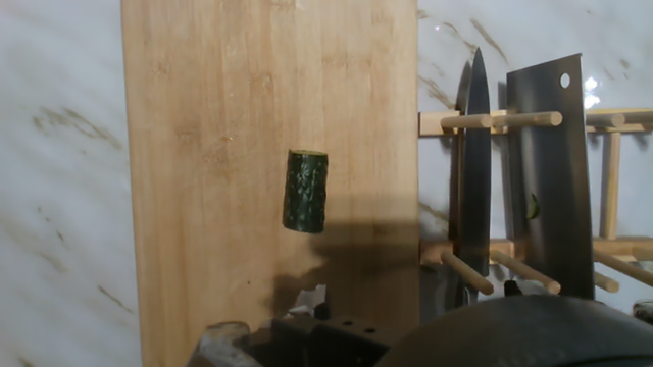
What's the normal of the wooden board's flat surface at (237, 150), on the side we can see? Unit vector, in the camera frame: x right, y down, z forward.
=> [0.04, 0.09, -1.00]
